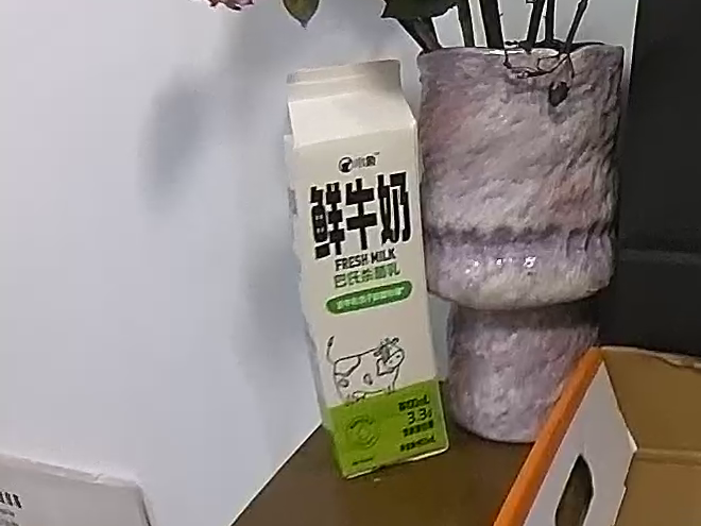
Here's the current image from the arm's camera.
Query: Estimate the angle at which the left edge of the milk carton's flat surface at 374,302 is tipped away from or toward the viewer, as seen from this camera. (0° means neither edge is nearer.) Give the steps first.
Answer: Normal (right, down, forward): [0.16, 0.22, -0.96]
Result: 12 degrees toward the viewer
